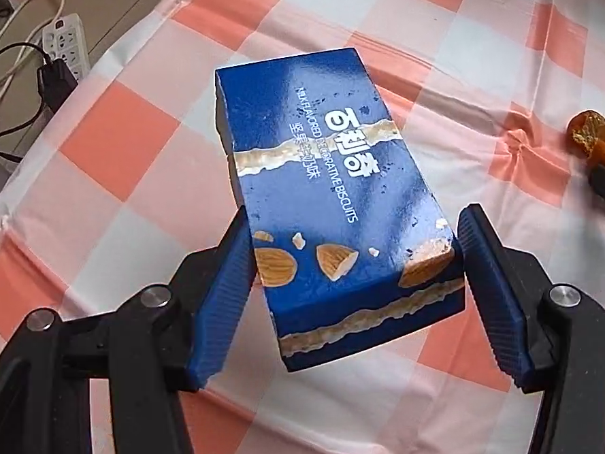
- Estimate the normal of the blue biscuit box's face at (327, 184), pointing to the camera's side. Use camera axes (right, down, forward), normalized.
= (0.03, -0.42, -0.91)
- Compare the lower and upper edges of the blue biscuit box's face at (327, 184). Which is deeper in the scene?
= upper
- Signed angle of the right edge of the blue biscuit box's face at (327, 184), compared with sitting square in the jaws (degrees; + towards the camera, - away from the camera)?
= -7
